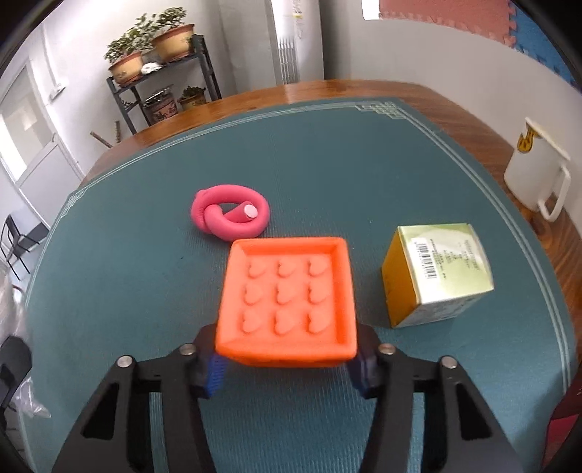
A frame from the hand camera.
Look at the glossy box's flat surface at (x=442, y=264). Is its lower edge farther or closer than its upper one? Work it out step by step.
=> Normal (right, down, forward): x=-0.13, y=-0.59, z=-0.80
Result: Closer
